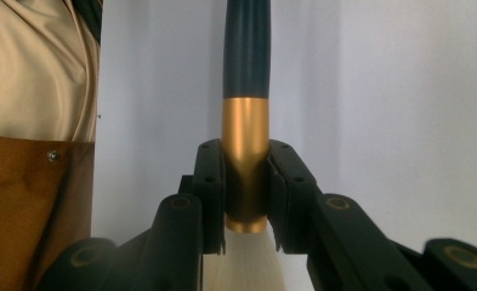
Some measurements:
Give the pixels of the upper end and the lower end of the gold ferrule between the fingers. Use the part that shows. <245, 97> and <247, 232>
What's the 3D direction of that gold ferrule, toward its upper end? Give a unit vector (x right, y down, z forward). [-0.03, -0.95, -0.30]
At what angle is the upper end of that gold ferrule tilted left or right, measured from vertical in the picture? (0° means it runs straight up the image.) Left by 1°.
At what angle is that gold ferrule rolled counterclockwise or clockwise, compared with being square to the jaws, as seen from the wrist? Counterclockwise by 3°.
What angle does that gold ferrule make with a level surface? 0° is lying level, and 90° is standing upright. 17°.
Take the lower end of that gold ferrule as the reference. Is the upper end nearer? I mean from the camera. Yes.
